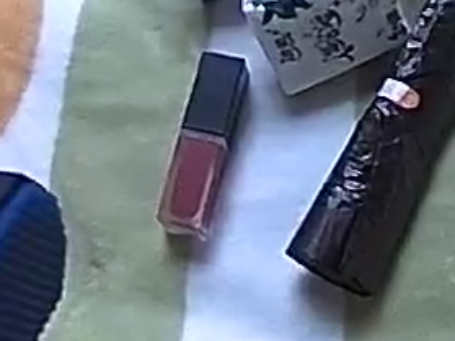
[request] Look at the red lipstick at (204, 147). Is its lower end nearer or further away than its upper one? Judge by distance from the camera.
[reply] Nearer.
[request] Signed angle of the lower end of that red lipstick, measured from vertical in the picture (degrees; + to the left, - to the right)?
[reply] 13
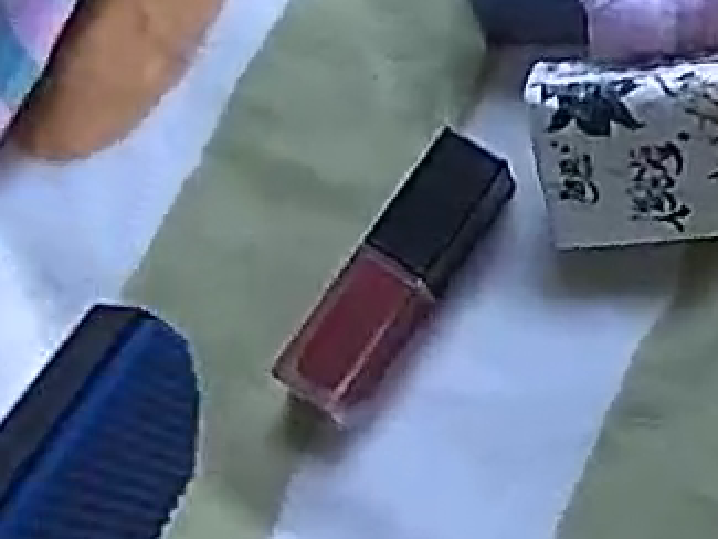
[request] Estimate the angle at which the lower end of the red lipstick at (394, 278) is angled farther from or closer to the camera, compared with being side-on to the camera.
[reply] 5° closer to the camera.
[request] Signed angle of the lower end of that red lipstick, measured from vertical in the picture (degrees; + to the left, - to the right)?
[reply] 36
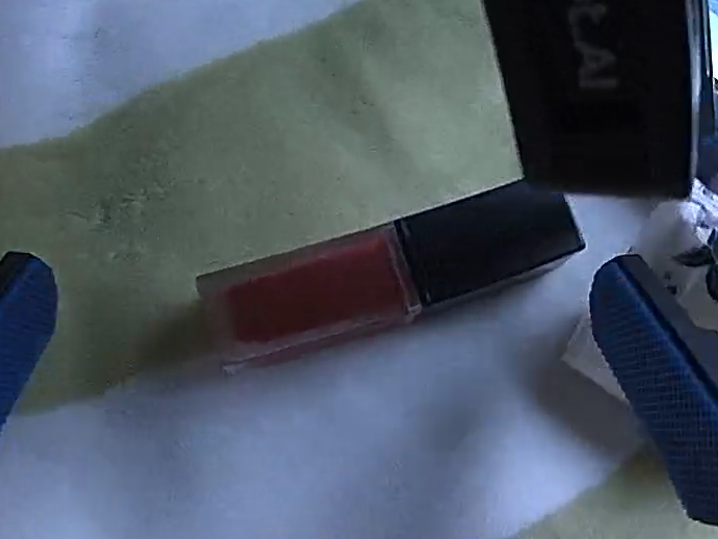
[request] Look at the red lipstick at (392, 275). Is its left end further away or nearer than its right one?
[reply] Nearer.
